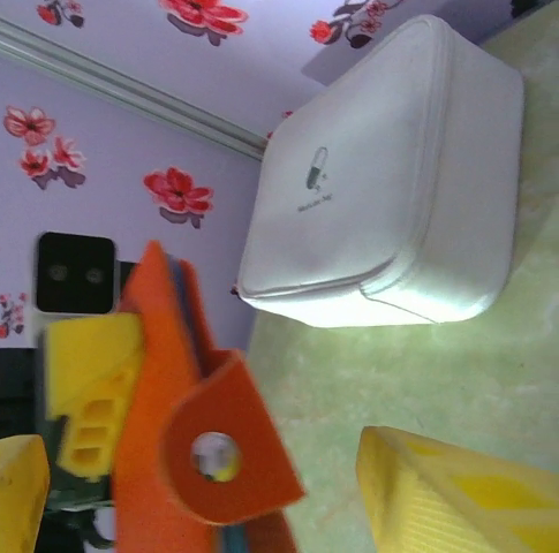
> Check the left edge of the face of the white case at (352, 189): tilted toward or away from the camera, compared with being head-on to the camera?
Away.
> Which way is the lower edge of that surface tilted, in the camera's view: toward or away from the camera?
Toward.
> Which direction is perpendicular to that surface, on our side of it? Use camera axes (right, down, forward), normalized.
(-0.83, -0.25, -0.49)
